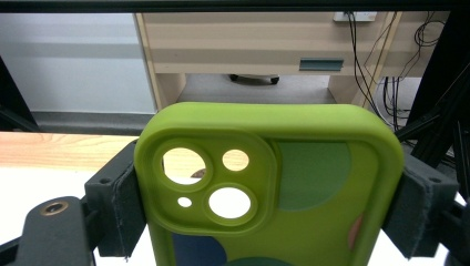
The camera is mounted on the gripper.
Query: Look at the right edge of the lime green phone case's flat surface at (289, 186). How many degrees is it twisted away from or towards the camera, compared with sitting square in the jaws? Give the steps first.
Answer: Normal (right, down, forward): (-0.03, 0.41, -0.91)
Line between the fingertips: (1.00, 0.01, 0.01)
Result: Towards by 2 degrees
